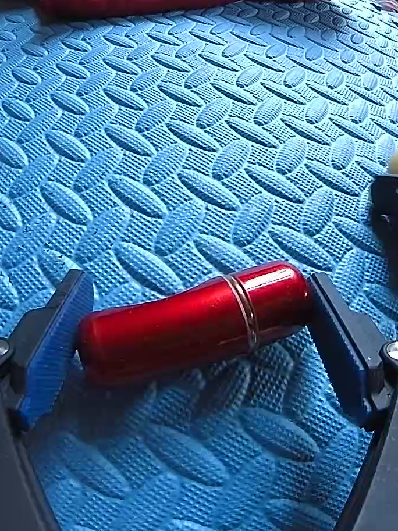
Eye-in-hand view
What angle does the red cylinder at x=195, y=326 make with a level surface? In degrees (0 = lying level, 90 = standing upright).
6°
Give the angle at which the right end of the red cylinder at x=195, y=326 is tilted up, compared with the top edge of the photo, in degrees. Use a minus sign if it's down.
18
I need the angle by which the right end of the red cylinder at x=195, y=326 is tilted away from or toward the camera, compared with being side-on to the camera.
4° away
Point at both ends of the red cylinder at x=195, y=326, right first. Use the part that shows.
x=308, y=285 and x=80, y=358
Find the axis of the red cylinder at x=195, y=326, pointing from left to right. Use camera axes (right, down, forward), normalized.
x=0.95, y=-0.30, z=0.12
